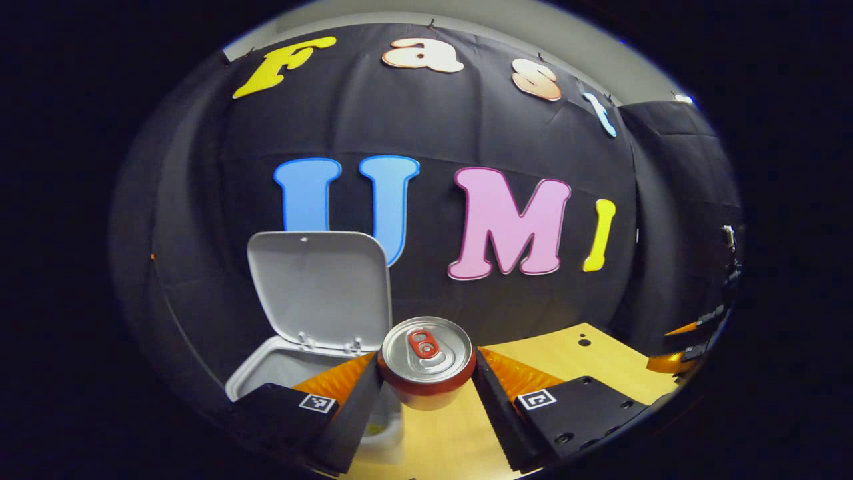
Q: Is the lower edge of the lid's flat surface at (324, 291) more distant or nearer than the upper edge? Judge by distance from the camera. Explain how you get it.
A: Normal (right, down, forward): (0.15, 0.20, -0.97)
Result: More distant
